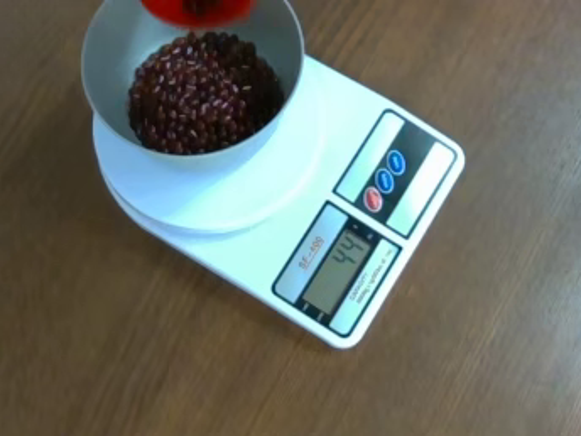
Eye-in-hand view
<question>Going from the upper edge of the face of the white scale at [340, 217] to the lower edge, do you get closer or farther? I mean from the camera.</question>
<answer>closer</answer>
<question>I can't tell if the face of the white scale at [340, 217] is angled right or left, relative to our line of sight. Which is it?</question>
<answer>right</answer>
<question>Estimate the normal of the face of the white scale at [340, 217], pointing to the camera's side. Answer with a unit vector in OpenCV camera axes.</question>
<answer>x=0.10, y=-0.27, z=-0.96</answer>
